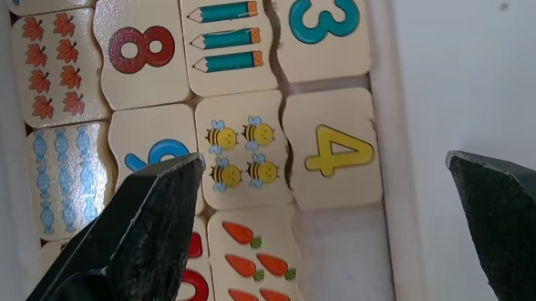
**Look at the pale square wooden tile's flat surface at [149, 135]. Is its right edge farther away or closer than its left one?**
closer

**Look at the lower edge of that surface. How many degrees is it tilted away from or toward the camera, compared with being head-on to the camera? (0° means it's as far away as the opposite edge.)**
1° away from the camera

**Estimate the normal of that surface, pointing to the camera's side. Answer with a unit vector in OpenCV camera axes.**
[-0.12, 0.05, -0.99]

